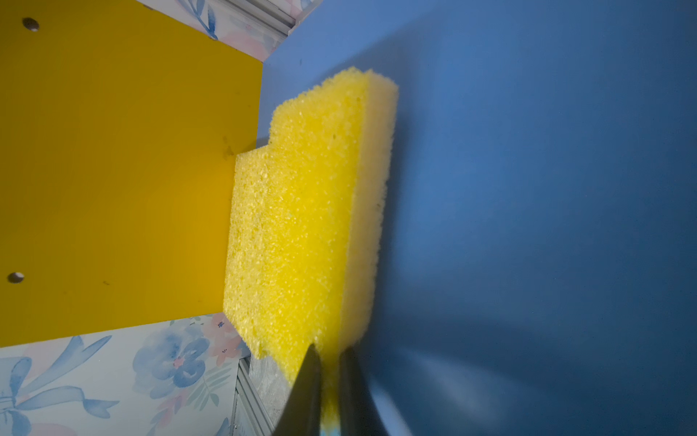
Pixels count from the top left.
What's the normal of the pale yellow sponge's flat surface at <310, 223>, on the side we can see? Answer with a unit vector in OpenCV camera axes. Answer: (-0.73, -0.02, -0.68)
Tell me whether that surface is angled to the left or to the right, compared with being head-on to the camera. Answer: to the left
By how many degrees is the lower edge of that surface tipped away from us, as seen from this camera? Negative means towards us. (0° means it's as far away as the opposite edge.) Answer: -1
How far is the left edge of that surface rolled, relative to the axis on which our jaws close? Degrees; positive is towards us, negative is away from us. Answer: -52
